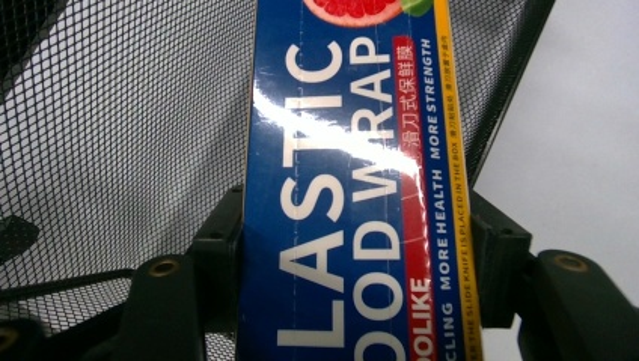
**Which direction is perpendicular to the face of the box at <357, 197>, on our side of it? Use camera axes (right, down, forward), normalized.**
[-0.07, -0.22, -0.97]

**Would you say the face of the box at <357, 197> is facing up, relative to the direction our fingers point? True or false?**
True

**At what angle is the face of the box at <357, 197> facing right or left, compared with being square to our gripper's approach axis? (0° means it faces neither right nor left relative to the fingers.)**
Left by 5 deg

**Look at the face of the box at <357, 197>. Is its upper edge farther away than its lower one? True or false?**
True

